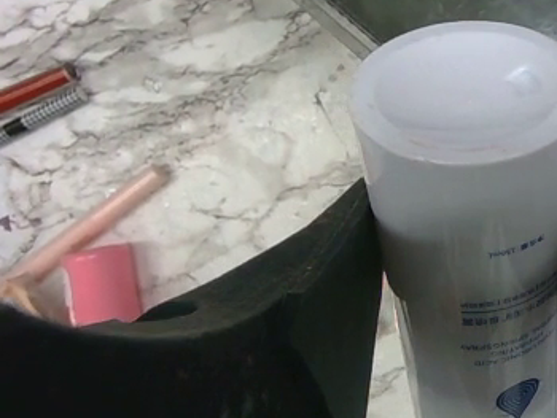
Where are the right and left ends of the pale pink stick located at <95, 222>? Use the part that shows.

<166, 169> and <11, 283>

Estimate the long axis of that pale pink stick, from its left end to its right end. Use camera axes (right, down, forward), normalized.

x=0.76, y=-0.60, z=-0.26

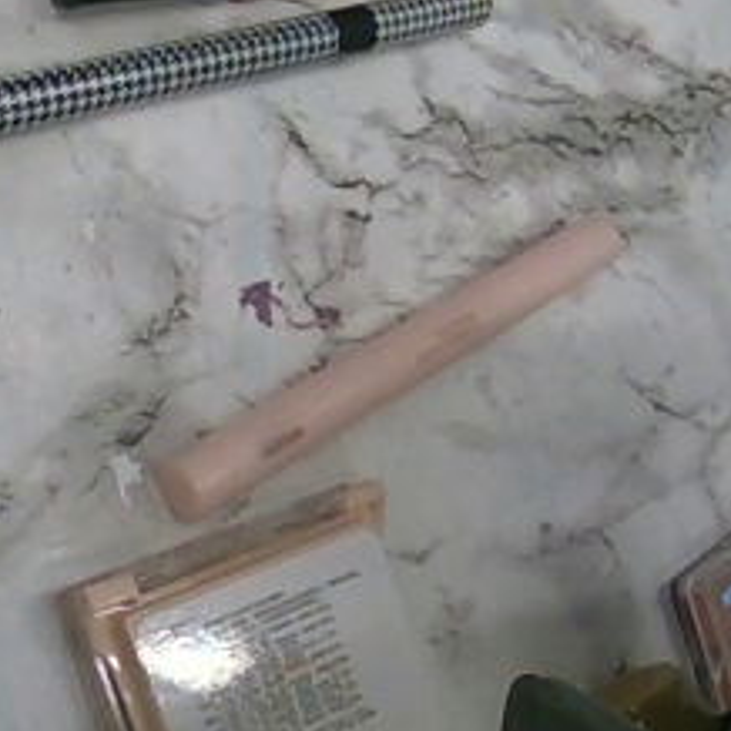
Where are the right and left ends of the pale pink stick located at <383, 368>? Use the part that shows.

<617, 227> and <164, 500>

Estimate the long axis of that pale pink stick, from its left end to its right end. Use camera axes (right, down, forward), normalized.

x=0.66, y=-0.39, z=0.65

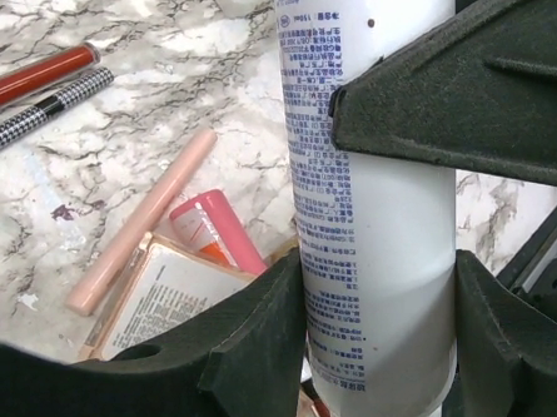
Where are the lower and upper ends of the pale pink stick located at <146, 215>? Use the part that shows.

<73, 311> and <211, 130>

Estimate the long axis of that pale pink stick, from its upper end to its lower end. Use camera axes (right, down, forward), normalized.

x=-0.41, y=0.75, z=-0.52

